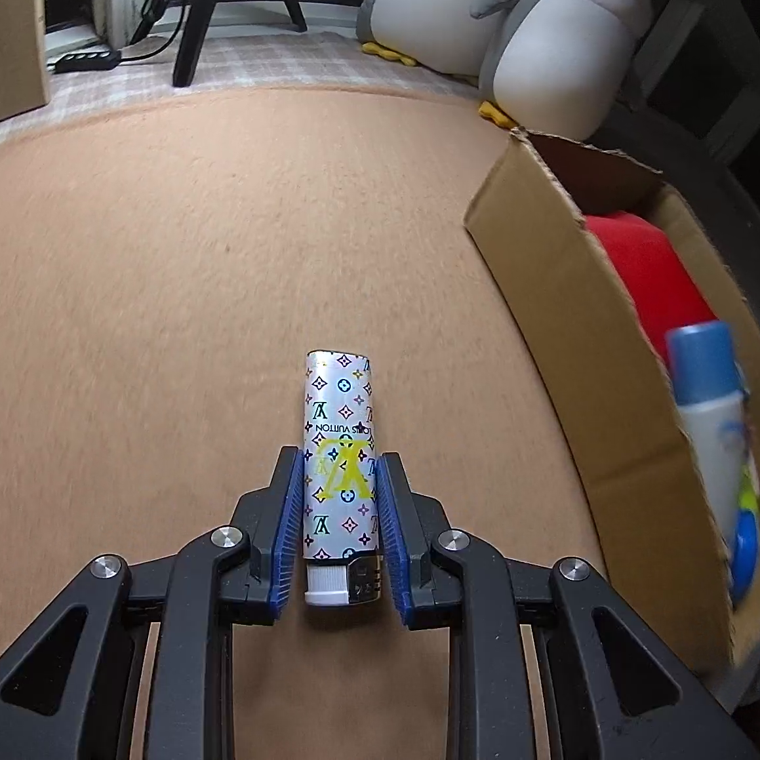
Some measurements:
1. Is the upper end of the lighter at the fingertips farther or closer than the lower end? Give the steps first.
Ends: upper (337,350); lower (341,606)
Axis, lower to upper (right, down, forward): [-0.06, -0.90, 0.43]
Result: Farther
